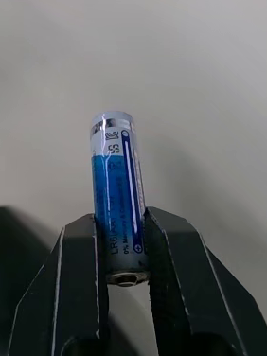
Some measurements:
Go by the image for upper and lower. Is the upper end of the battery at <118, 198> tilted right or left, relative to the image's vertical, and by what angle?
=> Left by 5 degrees
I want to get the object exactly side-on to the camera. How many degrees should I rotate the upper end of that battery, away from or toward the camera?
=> Turn it toward the camera by 34 degrees
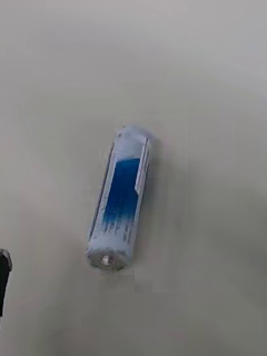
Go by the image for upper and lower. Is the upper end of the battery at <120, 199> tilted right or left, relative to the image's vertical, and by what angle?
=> Right by 11 degrees
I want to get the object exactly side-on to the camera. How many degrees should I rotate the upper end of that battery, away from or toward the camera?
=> Turn it toward the camera by 37 degrees
